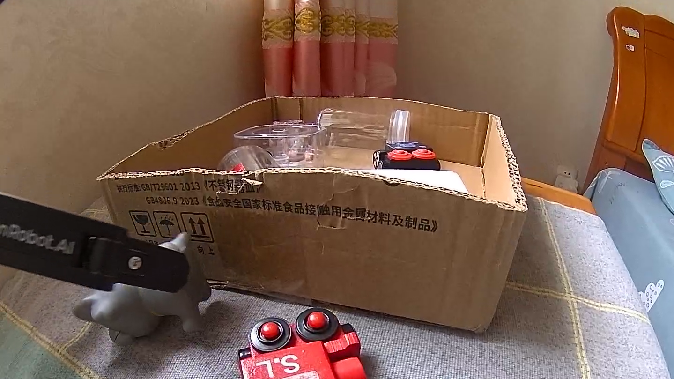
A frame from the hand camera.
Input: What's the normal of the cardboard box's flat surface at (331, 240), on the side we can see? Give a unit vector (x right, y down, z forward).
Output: (-0.31, 0.39, -0.87)
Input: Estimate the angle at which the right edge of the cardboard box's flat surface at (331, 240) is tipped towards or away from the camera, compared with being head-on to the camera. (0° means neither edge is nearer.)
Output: 22° towards
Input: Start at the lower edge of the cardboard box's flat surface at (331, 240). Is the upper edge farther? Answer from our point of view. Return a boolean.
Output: false
